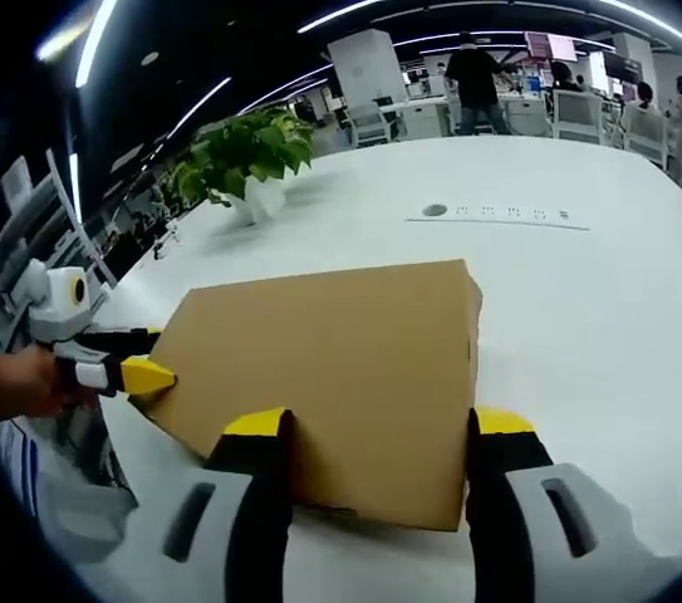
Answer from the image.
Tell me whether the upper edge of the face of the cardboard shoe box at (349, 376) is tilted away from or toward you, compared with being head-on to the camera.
Away.
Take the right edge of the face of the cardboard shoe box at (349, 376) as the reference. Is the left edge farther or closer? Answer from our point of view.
Farther.
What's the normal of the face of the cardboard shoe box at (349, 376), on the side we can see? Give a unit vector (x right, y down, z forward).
(-0.36, -0.68, -0.65)
